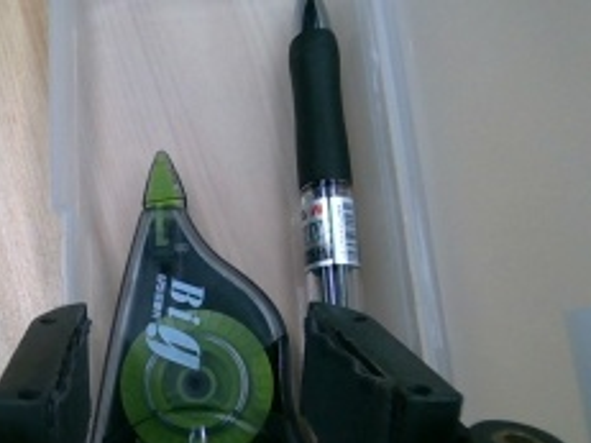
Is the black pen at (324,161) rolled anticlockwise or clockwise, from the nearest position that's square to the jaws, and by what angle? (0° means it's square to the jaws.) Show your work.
Ends: upper (309,0); lower (336,306)
Axis, lower to upper (right, down, forward): x=-0.08, y=-0.94, z=0.34
Fingers: x=-0.25, y=-0.16, z=0.95
Result: Anticlockwise by 1 degree.
